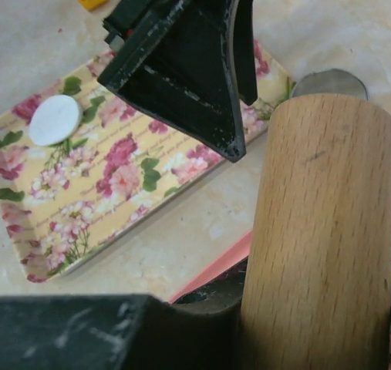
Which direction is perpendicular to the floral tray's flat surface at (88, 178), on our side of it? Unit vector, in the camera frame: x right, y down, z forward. (-0.45, -0.37, -0.82)
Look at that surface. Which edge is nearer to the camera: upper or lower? lower
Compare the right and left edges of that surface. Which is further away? left
